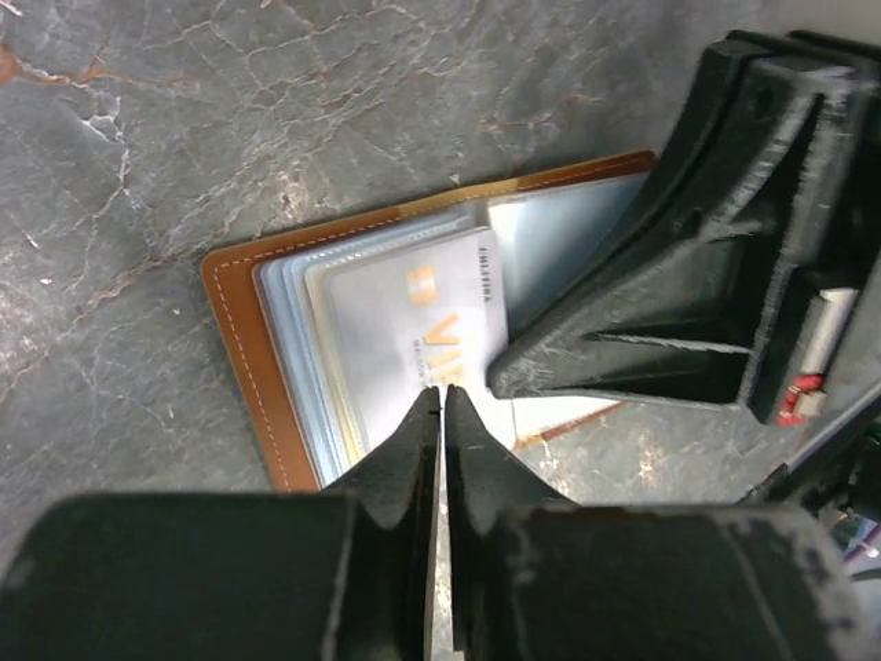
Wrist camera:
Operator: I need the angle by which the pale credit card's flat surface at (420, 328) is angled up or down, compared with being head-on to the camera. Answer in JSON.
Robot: {"direction": "down", "degrees": 21}
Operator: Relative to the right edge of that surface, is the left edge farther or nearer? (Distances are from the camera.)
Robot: nearer
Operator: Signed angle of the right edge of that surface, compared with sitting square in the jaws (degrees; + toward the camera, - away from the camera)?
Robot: -29
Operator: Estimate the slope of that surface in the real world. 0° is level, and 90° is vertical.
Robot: 4°
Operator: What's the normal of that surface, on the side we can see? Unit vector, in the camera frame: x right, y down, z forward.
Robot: [0.48, 0.32, -0.82]
